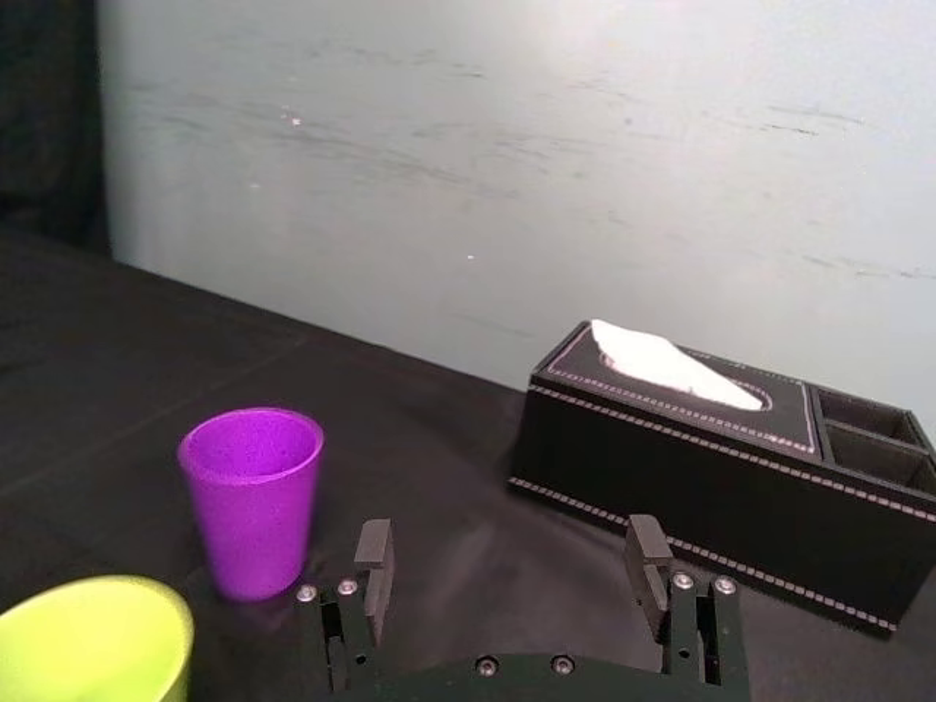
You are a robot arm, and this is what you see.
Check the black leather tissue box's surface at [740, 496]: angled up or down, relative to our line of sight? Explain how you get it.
Normal (right, down, forward): (-0.44, 0.31, -0.84)
Result: Down.
